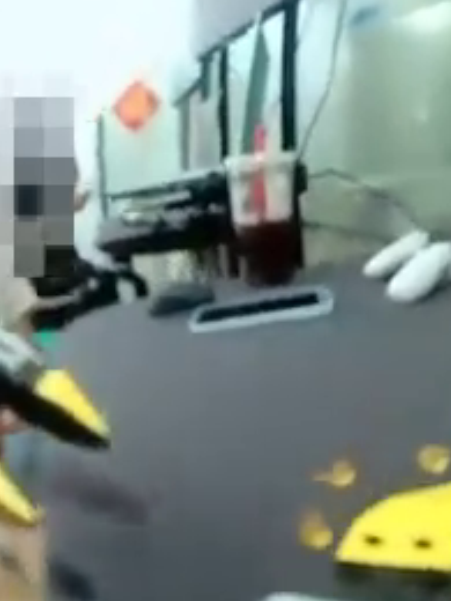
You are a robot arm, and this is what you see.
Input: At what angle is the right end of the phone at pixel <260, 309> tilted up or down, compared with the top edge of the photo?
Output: Up by 10 degrees
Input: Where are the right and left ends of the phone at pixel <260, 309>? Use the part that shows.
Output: <333, 296> and <187, 322>
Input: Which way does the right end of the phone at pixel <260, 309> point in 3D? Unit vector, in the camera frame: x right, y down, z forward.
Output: [0.98, -0.17, -0.04]
